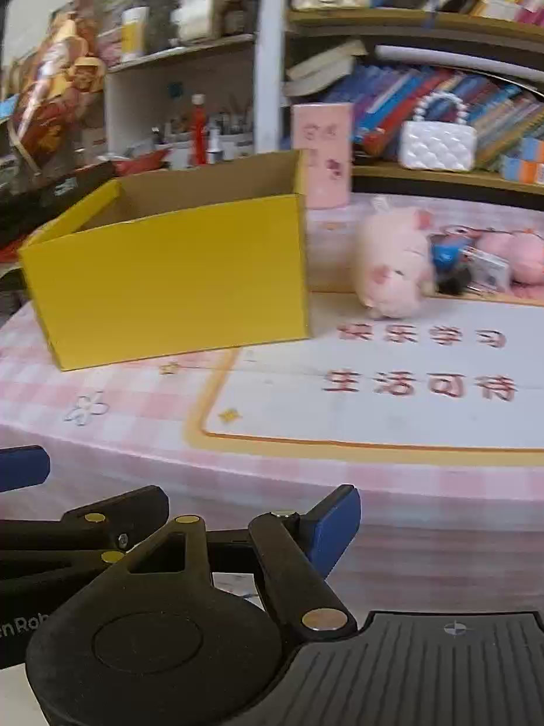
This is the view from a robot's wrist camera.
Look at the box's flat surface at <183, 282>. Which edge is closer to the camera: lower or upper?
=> The upper edge.
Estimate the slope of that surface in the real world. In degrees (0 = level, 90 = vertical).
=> 89°.
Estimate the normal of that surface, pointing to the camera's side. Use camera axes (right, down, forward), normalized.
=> x=-0.02, y=0.61, z=-0.79
